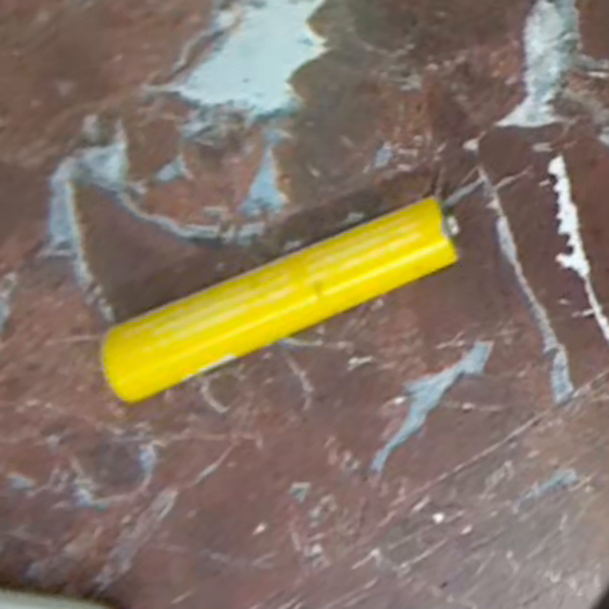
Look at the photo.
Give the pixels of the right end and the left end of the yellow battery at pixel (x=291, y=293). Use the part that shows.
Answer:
(x=448, y=226) and (x=105, y=373)
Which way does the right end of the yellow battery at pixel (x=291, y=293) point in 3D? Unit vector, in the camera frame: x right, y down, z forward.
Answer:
x=0.91, y=-0.36, z=-0.22
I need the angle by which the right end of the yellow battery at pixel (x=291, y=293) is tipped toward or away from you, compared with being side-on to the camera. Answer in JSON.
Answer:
{"direction": "toward", "degrees": 13}
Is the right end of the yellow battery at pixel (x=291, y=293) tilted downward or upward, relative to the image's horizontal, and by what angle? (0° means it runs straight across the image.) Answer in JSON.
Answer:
{"direction": "up", "degrees": 23}
